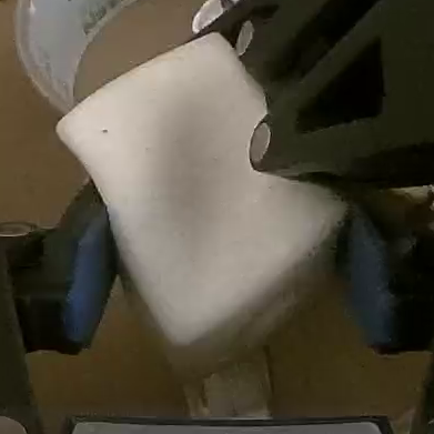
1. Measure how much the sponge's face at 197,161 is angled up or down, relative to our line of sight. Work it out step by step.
Normal (right, down, forward): [-0.07, -0.44, -0.90]
Result: up by 30 deg
